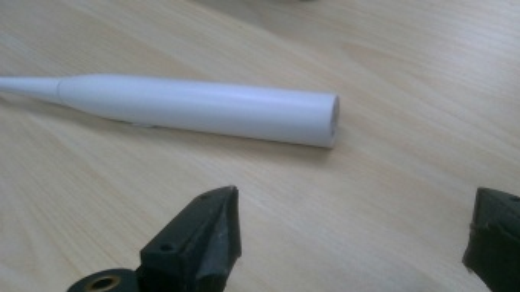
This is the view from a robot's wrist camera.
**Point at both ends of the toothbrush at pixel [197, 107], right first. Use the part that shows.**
[337, 124] and [0, 83]

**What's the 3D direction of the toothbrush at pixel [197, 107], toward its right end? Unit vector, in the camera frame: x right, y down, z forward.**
x=0.93, y=0.12, z=-0.36

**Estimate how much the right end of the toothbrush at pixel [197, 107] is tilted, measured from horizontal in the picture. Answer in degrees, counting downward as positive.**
7

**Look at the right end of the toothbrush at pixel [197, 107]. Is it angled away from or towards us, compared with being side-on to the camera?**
towards

